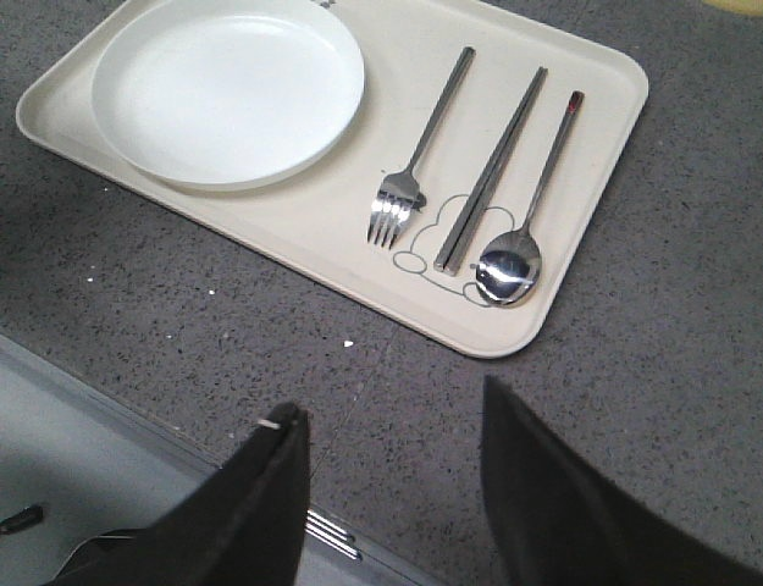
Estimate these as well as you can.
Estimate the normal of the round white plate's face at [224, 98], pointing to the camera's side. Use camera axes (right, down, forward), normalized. x=-0.01, y=-0.45, z=-0.89
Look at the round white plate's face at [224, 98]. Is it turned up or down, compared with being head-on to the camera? up
